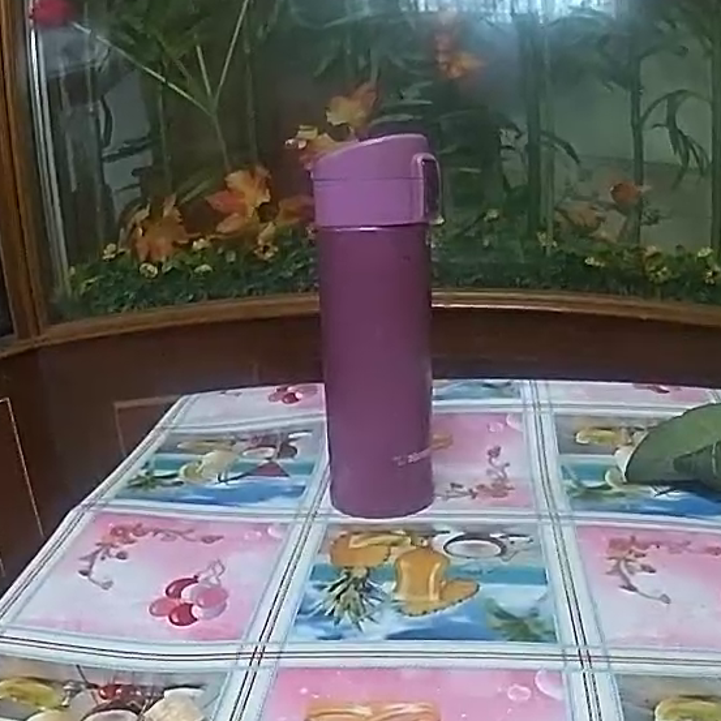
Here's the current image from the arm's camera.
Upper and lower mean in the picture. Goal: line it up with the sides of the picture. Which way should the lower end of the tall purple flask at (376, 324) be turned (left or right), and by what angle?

Turn it left by 3 degrees.

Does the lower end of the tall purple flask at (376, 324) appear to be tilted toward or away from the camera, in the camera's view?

Away from the camera.

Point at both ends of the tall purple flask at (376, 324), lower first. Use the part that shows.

(385, 518) and (367, 134)

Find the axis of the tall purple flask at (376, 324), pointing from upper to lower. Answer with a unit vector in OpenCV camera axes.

x=0.05, y=0.97, z=0.25

